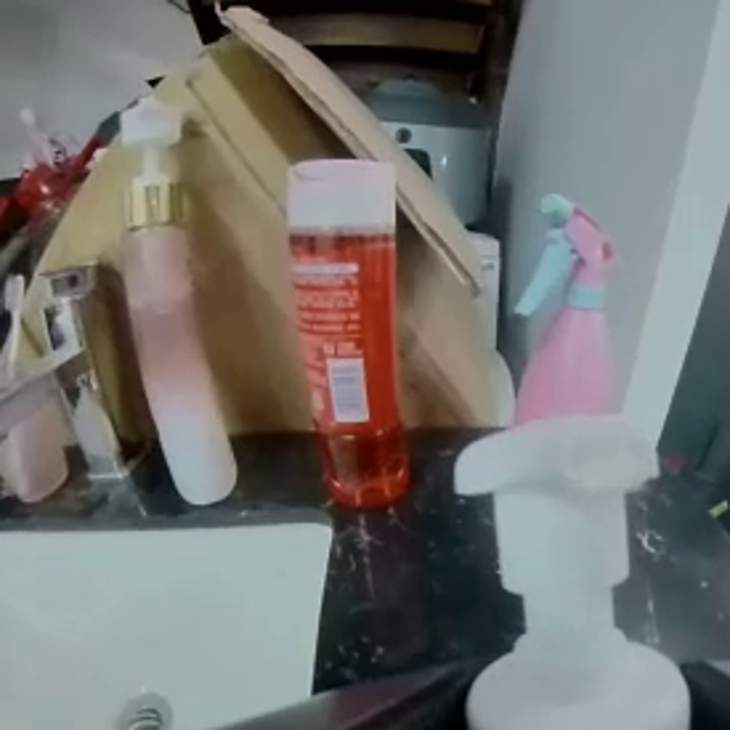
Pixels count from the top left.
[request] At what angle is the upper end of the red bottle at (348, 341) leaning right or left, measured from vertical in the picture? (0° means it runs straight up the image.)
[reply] 5 degrees left
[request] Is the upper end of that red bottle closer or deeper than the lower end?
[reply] closer
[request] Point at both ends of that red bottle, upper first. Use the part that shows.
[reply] (341, 160) and (373, 508)
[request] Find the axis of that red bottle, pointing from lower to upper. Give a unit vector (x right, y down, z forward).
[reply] x=-0.09, y=-0.94, z=-0.34
